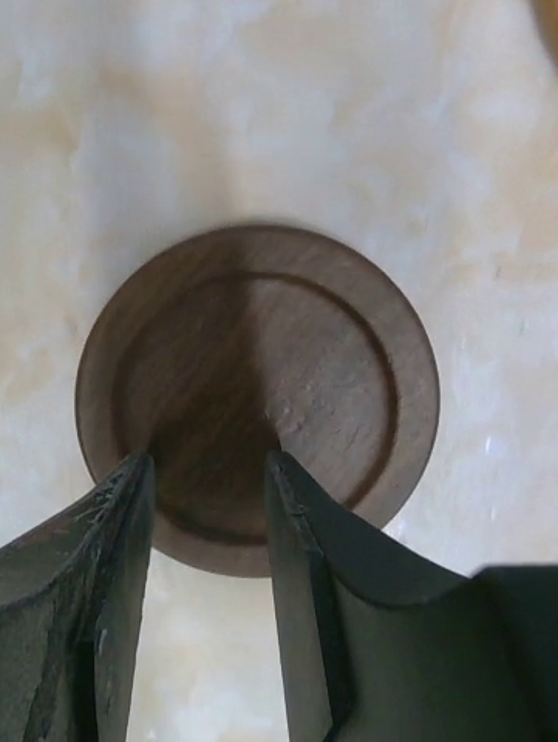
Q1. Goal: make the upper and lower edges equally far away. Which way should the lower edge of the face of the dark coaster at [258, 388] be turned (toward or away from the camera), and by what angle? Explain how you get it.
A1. Normal (right, down, forward): (0.07, 0.26, -0.96)
Result: turn it 17 degrees toward the camera

